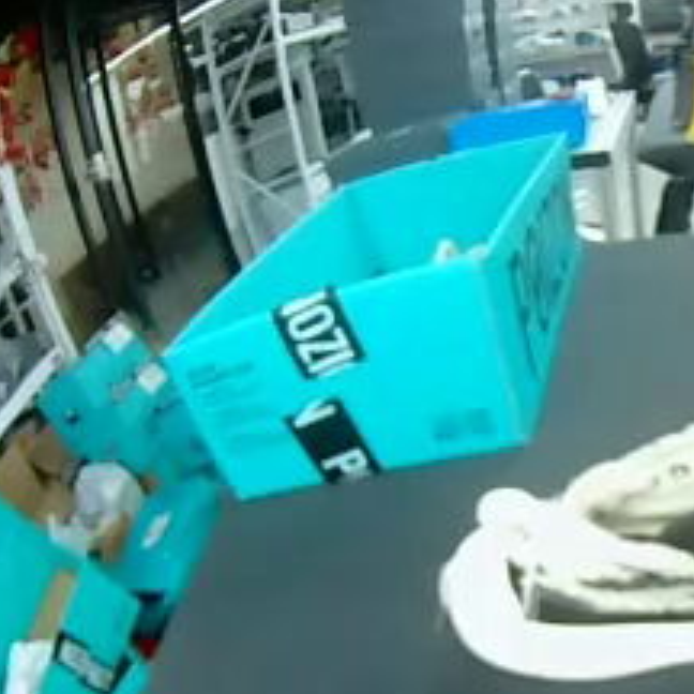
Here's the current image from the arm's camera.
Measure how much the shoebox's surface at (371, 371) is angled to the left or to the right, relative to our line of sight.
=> 20 degrees left
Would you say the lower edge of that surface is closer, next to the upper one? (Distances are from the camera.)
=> No
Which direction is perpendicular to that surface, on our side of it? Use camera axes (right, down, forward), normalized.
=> (-0.33, 0.50, -0.80)
